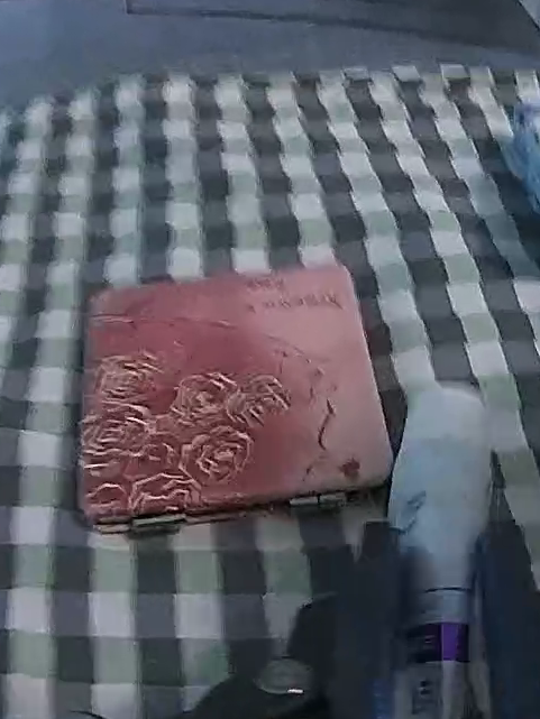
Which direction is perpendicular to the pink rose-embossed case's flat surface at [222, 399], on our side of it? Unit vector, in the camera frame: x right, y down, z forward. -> [-0.06, -0.61, -0.79]
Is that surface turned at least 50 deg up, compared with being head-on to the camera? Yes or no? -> no
